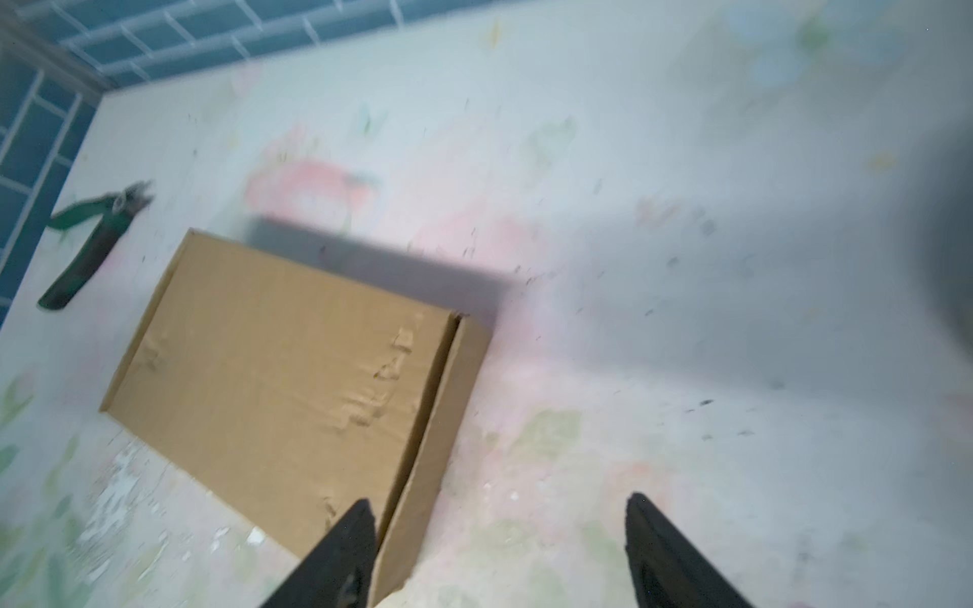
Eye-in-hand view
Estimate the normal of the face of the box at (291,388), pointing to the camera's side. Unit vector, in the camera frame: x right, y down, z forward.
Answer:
(-0.30, -0.32, -0.90)
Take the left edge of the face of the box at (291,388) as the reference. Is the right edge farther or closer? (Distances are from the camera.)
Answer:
Closer
